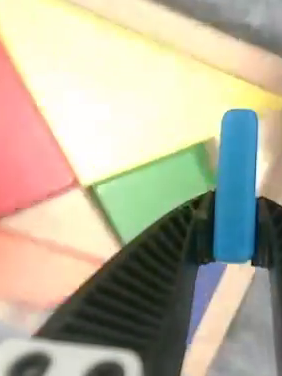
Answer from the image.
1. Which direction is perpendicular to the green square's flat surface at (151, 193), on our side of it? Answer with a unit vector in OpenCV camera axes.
(-0.20, 0.45, -0.87)
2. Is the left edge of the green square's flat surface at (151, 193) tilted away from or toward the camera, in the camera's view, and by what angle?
away from the camera by 12 deg
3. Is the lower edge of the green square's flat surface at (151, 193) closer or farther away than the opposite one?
farther away
